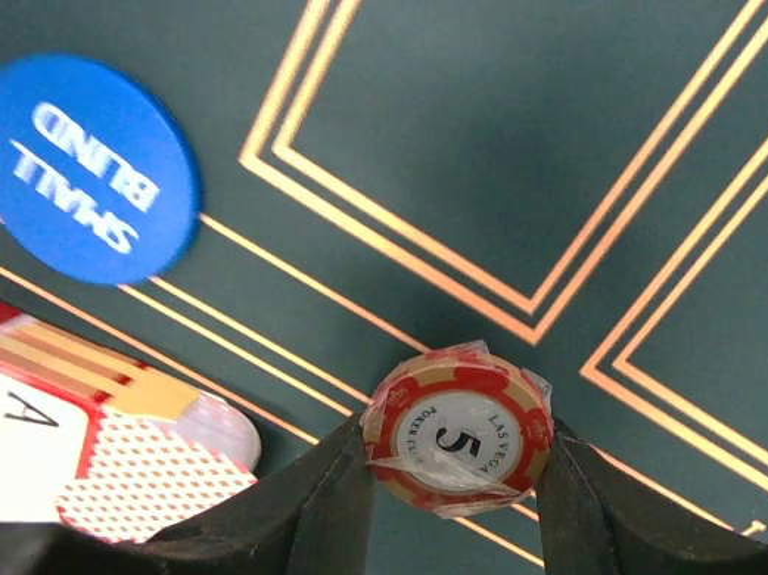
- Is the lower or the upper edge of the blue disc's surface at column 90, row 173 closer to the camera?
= the upper edge
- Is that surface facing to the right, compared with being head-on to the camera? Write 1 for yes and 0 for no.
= 0
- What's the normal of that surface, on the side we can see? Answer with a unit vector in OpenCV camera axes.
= [-0.17, 0.30, -0.94]
